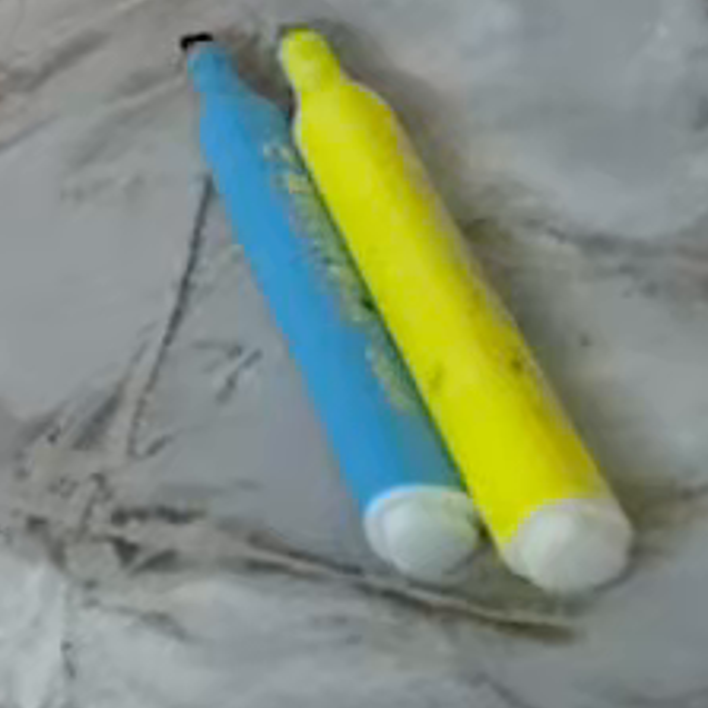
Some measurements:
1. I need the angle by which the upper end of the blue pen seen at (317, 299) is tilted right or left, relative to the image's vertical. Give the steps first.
Ends: upper (200, 38); lower (442, 578)
Result: Left by 24°.
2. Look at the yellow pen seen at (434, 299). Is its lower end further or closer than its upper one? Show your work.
Ends: lower (592, 589); upper (289, 32)
Axis, upper to lower (right, down, forward): x=0.28, y=0.67, z=-0.69
Result: Closer.
